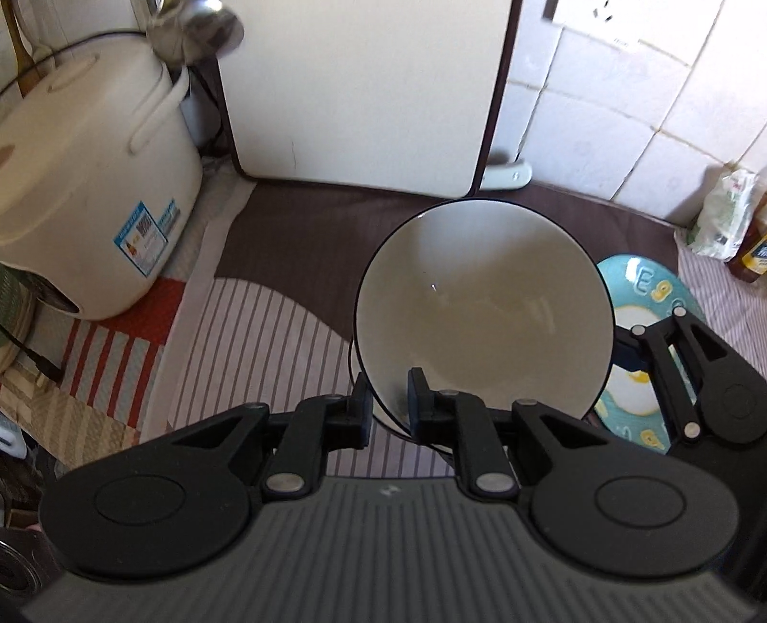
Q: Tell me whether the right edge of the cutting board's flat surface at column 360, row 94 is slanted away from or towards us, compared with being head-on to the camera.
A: towards us
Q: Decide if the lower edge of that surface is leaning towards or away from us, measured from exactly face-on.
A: away from us
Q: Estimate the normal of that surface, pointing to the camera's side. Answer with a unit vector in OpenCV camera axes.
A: x=-0.17, y=0.83, z=-0.54
